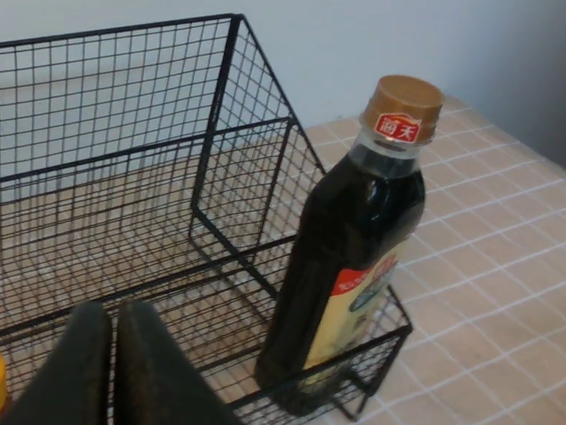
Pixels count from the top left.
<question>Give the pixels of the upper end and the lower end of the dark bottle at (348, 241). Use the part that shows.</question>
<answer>(423, 81) and (278, 396)</answer>
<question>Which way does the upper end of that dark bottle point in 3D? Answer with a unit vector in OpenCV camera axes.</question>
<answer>(0.28, -0.77, -0.57)</answer>
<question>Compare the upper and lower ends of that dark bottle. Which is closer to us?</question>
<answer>upper</answer>
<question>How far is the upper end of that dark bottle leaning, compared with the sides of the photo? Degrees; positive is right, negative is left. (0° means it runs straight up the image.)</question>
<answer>25</answer>
